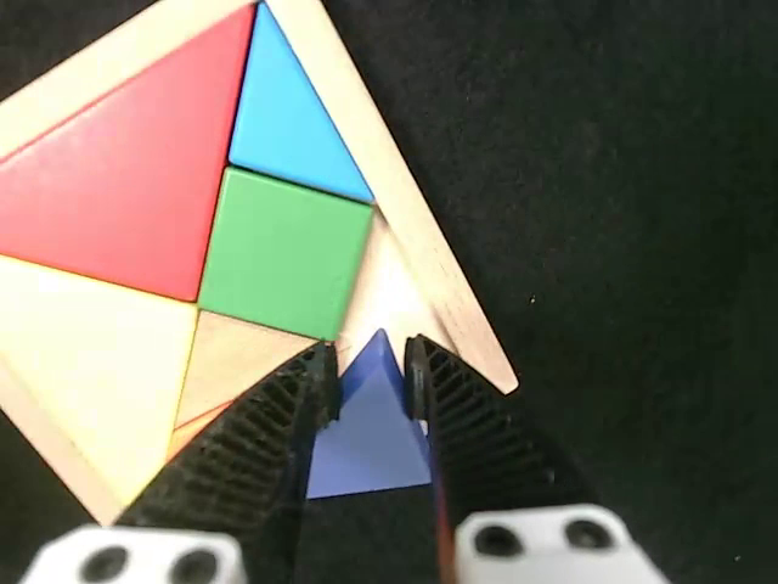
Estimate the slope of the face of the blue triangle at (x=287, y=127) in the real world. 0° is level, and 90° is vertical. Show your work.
Normal (right, down, forward): [0.07, 0.31, -0.95]
Up: [0.06, 0.32, -0.95]
Result: 1°
